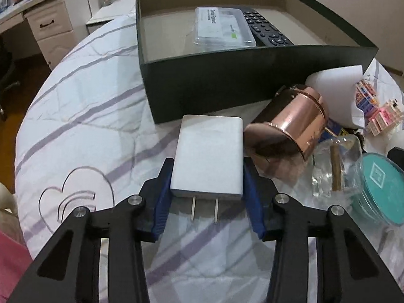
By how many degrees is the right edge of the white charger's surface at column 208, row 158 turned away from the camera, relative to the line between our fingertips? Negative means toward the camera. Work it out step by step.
Normal (right, down, forward): x=-0.04, y=-0.47, z=-0.88
Line between the fingertips: x=1.00, y=0.01, z=-0.01
Result: -2
